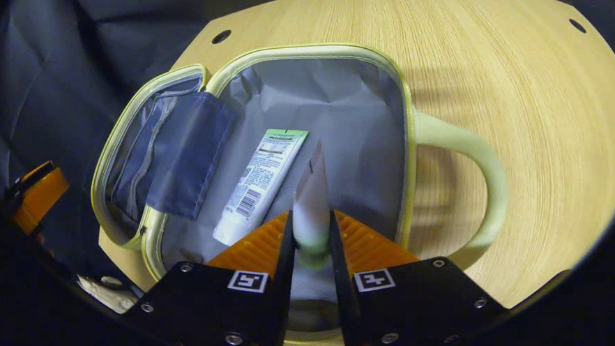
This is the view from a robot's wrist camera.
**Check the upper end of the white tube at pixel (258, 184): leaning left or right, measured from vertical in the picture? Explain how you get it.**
Ends: upper (291, 124); lower (225, 244)
Result: right

